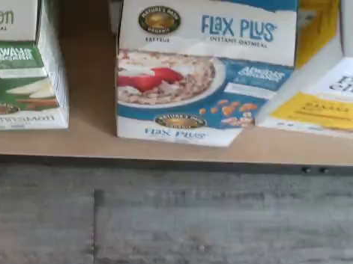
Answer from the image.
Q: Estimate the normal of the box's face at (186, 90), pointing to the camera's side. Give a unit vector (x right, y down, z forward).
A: (-0.07, 0.93, -0.35)
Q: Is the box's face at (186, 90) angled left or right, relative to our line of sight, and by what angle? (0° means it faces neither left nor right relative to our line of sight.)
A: 7 degrees left.
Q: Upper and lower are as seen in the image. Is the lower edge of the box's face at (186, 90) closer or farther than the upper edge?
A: Farther.
